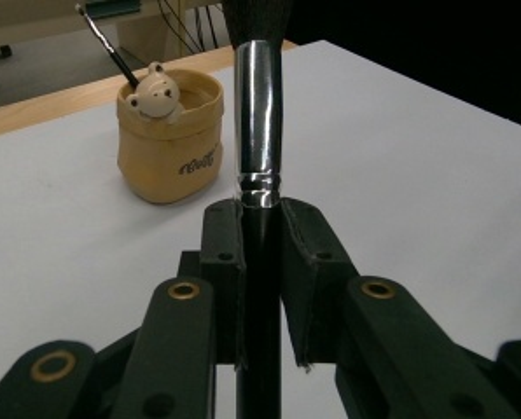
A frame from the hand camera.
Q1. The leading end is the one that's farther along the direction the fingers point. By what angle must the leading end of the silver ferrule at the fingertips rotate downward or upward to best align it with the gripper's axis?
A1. Turn it downward by 71 degrees.

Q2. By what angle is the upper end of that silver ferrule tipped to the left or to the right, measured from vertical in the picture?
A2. 0 degrees.

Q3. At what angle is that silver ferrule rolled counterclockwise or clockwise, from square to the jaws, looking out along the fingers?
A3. 0 degrees.

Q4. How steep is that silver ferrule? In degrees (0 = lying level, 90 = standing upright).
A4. 45 degrees.

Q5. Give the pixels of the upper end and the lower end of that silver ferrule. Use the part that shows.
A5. <258, 40> and <258, 206>

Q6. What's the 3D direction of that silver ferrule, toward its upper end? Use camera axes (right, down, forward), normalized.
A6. (0.00, -1.00, 0.02)

